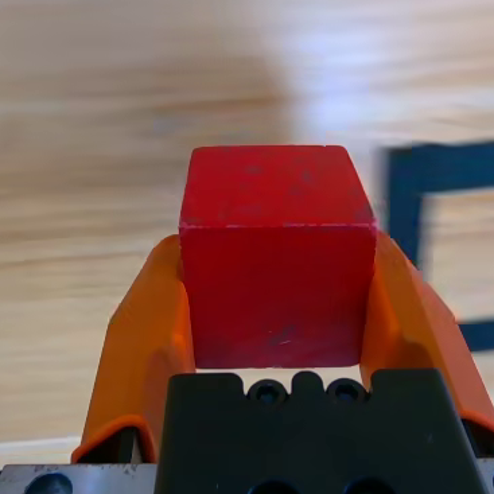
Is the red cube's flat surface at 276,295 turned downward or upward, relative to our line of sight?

down

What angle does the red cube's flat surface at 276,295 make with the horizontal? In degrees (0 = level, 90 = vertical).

4°

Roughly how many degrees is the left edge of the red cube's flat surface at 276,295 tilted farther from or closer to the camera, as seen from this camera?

closer by 5°

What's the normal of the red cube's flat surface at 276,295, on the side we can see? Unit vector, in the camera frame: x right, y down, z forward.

[0.03, 0.55, -0.84]

